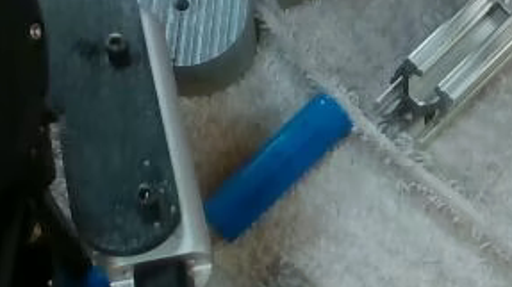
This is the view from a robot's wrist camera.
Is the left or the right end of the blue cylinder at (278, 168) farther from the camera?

the right end

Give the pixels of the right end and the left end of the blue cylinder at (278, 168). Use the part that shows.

(342, 109) and (213, 227)

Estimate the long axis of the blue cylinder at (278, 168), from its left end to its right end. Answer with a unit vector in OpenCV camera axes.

[0.73, -0.66, 0.18]

